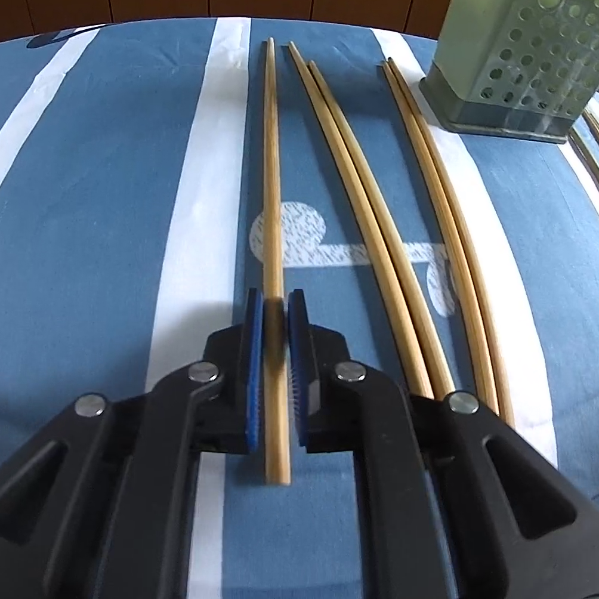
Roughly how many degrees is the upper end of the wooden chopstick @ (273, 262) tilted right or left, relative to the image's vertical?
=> 1° left.
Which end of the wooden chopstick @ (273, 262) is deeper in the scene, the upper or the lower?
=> The upper end.
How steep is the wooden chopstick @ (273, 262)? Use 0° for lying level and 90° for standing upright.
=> 2°.
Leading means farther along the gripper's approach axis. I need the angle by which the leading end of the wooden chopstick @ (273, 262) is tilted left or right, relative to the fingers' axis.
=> 1° left.
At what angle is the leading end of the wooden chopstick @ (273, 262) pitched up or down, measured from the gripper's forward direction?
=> 35° up.
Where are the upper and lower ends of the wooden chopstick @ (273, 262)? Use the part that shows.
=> (269, 37) and (277, 484)
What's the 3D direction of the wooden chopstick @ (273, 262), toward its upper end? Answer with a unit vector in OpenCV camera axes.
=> [-0.05, -0.90, 0.44]
